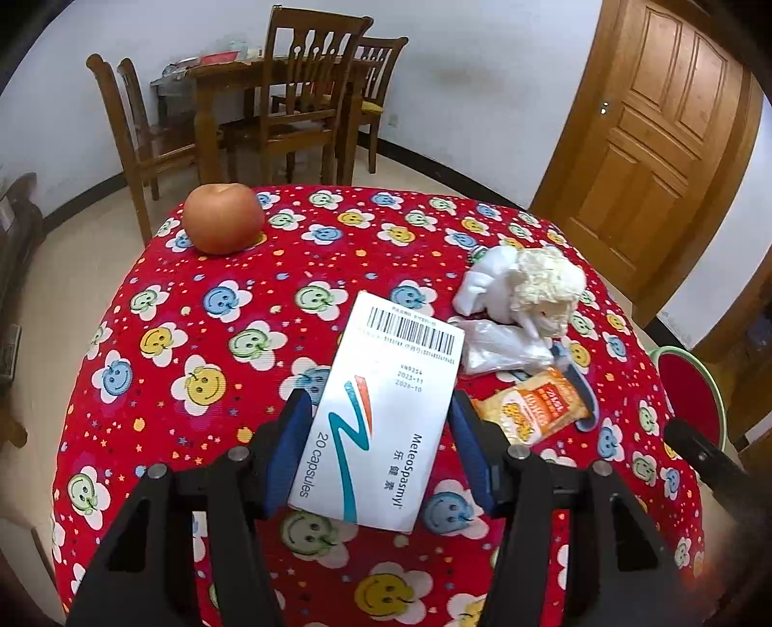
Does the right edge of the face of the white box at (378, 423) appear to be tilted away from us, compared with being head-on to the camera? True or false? true
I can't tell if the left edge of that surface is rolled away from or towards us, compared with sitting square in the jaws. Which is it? towards
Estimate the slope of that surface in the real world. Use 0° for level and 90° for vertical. 23 deg
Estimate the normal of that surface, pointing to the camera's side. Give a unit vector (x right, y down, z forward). [0.24, -0.32, -0.92]
